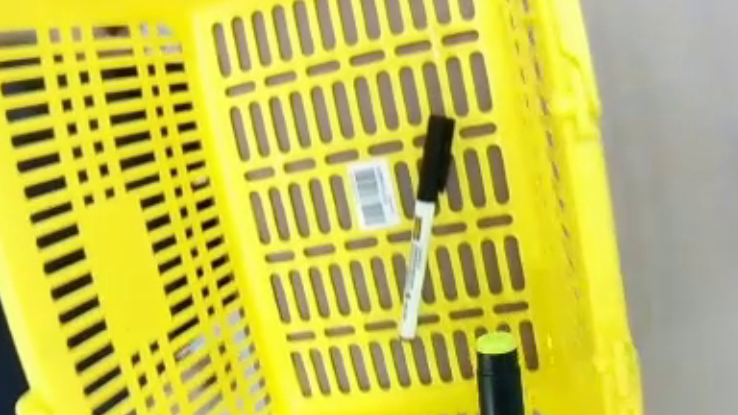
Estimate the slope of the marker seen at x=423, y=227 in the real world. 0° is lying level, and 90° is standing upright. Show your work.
Ends: upper x=443, y=115; lower x=404, y=339
Axis, lower to upper (right, down, forward): (0.14, -0.95, -0.26)
Up: (-0.24, 0.19, -0.95)
Result: 2°

